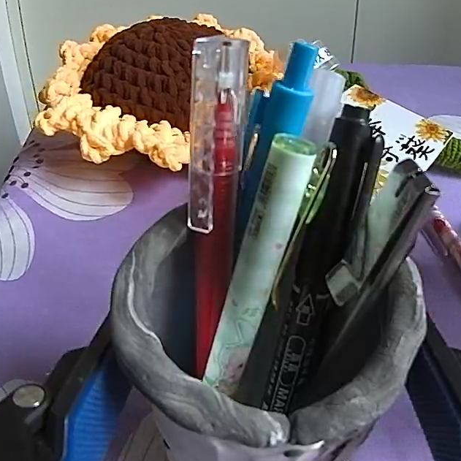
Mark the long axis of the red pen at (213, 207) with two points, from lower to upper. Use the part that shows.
(206, 378) and (226, 35)
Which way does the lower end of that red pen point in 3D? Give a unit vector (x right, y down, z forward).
x=-0.07, y=0.93, z=0.35
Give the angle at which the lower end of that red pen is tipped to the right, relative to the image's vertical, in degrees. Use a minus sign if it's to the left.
-3
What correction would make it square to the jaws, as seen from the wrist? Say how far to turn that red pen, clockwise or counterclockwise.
turn it CCW by 5°
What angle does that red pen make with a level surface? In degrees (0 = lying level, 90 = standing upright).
69°
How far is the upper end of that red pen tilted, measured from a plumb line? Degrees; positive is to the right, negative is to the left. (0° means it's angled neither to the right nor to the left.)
7
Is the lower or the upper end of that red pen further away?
lower
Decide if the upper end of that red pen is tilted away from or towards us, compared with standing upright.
away
